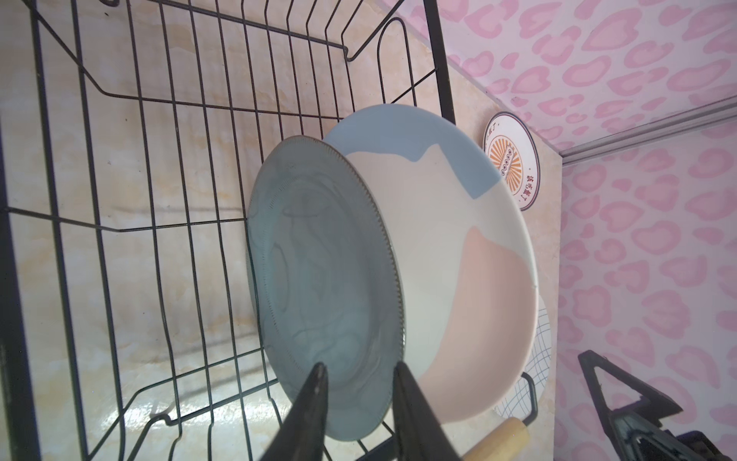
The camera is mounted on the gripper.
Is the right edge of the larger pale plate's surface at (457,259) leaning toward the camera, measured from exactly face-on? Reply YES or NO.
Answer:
YES
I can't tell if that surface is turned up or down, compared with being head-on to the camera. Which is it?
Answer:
down
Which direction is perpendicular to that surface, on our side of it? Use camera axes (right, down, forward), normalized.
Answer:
x=-0.70, y=0.14, z=-0.70
